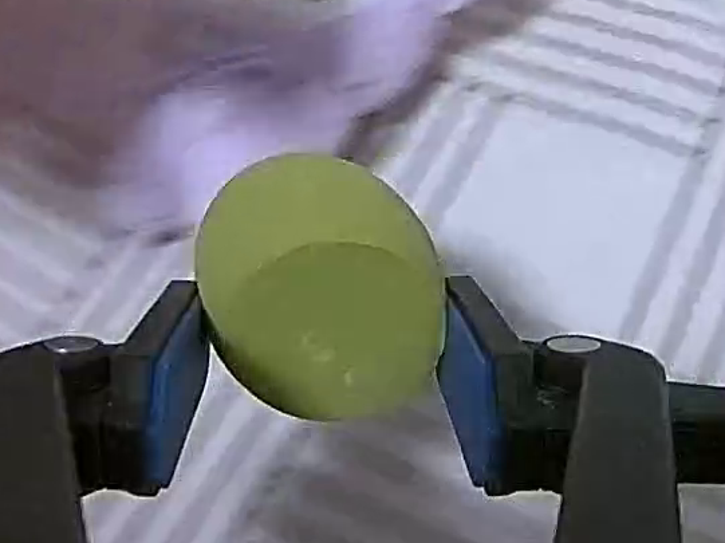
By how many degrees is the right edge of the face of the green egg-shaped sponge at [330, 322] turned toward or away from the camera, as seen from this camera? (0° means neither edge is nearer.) 0 degrees
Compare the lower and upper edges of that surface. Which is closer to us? upper
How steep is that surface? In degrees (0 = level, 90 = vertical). 56 degrees
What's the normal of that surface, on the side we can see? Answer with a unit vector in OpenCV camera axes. (0.04, 0.39, -0.92)
